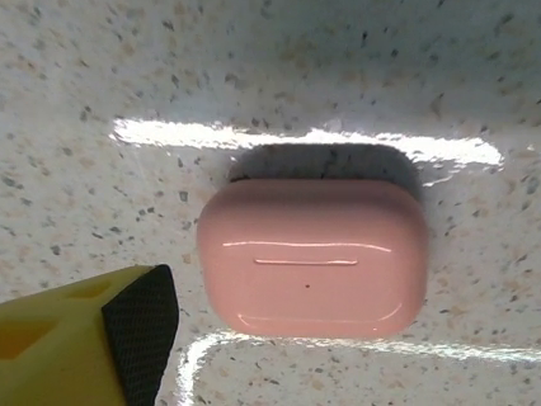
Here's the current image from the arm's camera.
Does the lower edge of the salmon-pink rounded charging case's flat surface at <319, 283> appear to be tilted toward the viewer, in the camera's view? No.
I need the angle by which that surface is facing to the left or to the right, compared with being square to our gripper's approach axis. 1 deg left.
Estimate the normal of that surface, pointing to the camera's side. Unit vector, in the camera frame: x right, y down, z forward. (-0.20, 0.52, -0.83)
